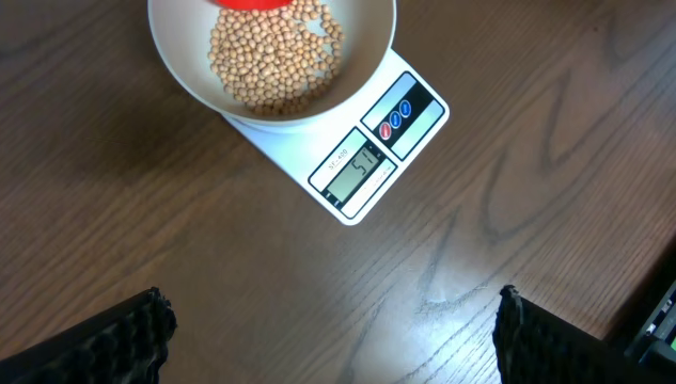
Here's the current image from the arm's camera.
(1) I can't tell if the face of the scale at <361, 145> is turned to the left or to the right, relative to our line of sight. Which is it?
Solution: right
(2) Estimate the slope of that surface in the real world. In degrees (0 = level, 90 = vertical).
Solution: 5°
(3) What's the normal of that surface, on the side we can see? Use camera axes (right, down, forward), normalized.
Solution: x=0.17, y=-0.01, z=-0.99
